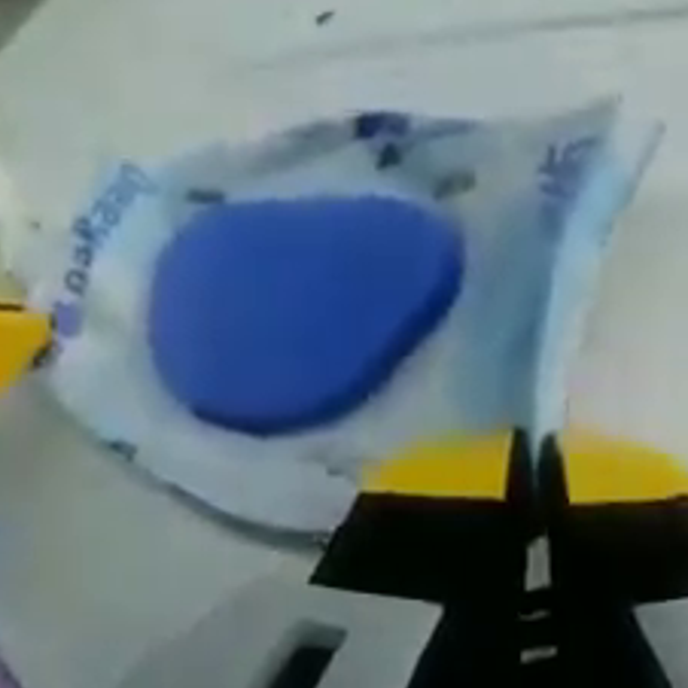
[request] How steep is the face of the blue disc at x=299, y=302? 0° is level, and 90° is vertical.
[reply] 4 degrees
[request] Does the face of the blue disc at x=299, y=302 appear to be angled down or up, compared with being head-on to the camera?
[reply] up
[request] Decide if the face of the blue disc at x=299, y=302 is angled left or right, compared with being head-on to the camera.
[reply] left
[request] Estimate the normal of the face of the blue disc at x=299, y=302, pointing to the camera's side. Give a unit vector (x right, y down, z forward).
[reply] (-0.53, -0.41, -0.74)
